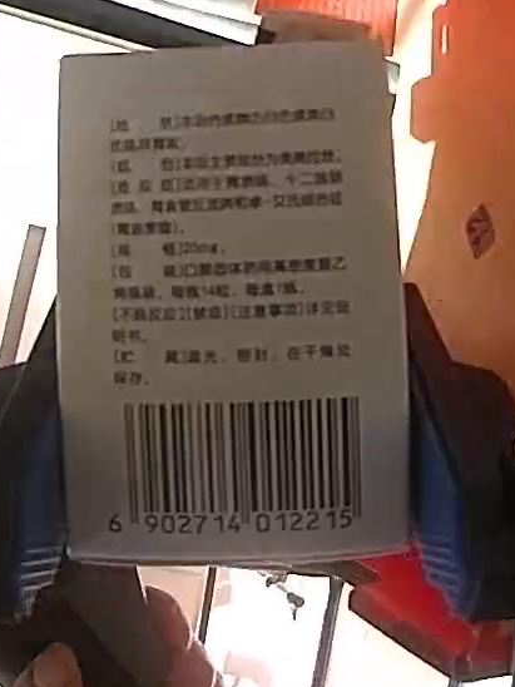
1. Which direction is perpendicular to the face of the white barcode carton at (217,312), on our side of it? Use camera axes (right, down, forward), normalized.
[-0.01, 0.06, -1.00]
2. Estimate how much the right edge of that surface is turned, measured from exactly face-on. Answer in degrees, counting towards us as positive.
3
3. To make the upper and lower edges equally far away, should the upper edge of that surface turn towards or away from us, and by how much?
Turn it 1 deg away from us.
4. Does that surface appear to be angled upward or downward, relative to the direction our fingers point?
Upward.
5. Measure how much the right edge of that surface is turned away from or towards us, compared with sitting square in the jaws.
2 deg towards us.
